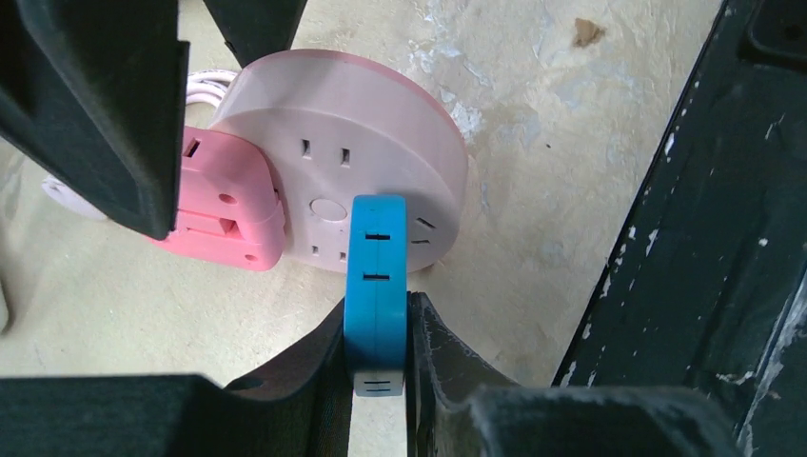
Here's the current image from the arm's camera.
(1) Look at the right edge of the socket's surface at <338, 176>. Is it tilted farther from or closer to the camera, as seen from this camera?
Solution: closer
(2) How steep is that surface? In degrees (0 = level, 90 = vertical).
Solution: 61°
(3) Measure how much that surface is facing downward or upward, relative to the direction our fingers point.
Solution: 2° down
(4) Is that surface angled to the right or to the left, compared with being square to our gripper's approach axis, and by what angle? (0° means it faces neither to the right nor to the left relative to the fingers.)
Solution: 10° left
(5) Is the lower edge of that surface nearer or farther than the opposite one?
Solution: farther
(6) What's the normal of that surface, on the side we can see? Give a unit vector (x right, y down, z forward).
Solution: x=-0.18, y=0.75, z=-0.64
